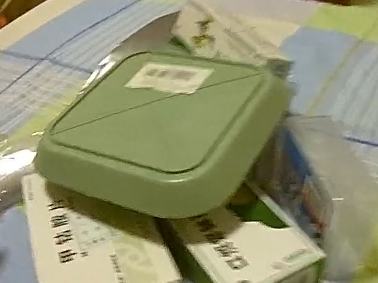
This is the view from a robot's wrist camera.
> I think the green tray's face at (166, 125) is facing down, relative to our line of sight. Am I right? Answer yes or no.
No
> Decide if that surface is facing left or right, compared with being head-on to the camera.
Left
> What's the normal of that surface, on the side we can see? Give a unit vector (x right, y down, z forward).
x=-0.15, y=-0.76, z=-0.63
